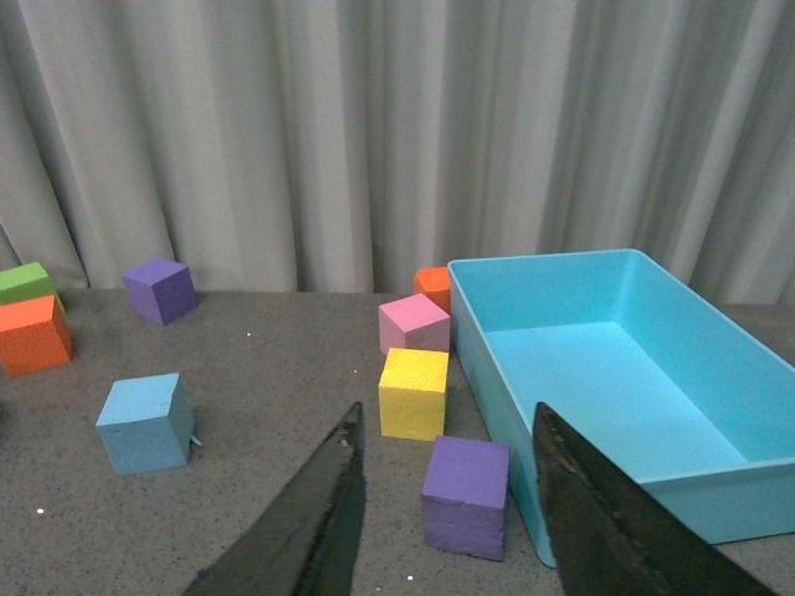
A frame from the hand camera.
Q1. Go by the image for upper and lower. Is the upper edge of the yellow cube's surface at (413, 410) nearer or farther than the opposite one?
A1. Nearer.

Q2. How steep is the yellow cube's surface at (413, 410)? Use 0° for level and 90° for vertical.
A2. 86 degrees.

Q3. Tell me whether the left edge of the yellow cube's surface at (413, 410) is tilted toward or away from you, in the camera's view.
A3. Away from me.

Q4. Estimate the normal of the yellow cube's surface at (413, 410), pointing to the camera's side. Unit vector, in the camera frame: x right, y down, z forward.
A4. [-0.19, 0.54, -0.82]

